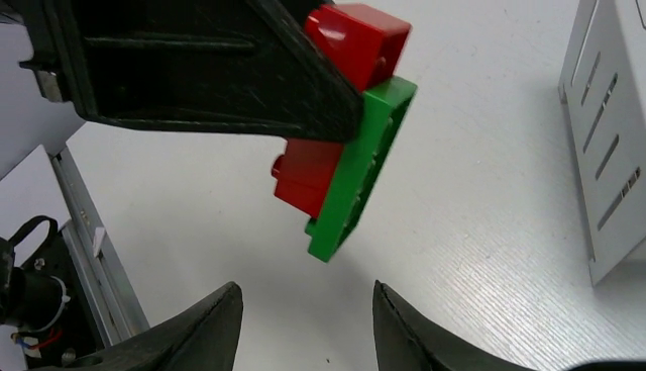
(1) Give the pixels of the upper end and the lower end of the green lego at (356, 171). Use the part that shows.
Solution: (399, 77) and (317, 258)
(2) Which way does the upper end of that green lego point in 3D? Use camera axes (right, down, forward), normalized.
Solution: x=0.35, y=-0.83, z=-0.44
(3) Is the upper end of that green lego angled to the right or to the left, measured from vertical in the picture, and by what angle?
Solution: 24 degrees right
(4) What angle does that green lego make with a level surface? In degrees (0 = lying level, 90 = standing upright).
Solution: 39 degrees
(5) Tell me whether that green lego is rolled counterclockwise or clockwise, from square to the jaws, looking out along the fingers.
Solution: CW
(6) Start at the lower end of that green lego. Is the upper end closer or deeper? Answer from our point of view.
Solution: closer
